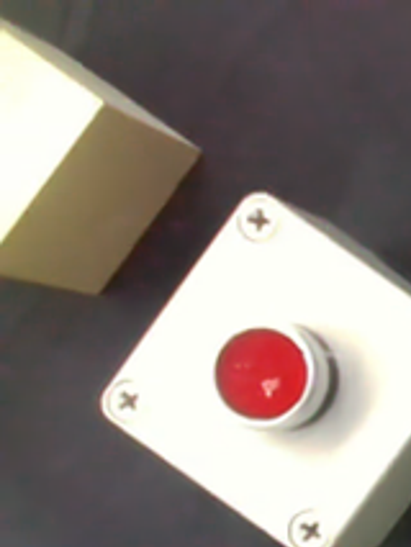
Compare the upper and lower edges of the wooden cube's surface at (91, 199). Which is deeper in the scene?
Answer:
the lower edge
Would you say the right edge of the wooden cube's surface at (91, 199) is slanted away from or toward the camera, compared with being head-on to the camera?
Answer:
away from the camera
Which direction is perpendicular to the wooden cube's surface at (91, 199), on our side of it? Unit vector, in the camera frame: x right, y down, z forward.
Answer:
(0.72, 0.54, -0.42)
